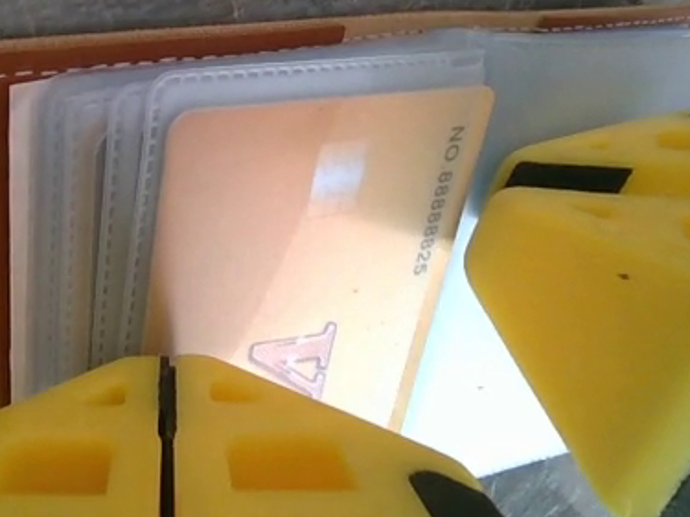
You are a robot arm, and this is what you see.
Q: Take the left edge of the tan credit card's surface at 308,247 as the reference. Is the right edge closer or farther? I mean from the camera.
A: Farther.
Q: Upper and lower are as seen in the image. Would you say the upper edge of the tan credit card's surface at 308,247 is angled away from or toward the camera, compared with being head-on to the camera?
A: Toward.
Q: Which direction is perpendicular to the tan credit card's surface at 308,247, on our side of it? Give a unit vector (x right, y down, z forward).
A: (0.65, 0.46, -0.61)
